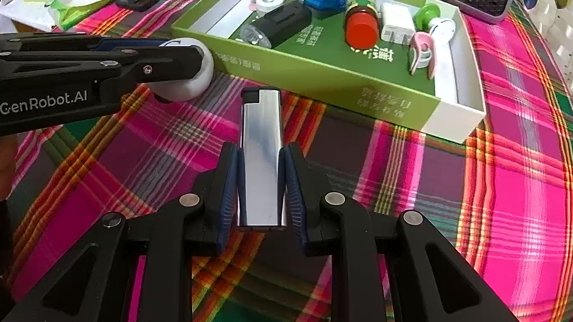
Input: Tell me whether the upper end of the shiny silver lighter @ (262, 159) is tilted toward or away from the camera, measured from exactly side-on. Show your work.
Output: Ends: upper (262, 87); lower (261, 230)
Axis, lower to upper (right, down, forward): (-0.04, -0.93, 0.35)
Result: away
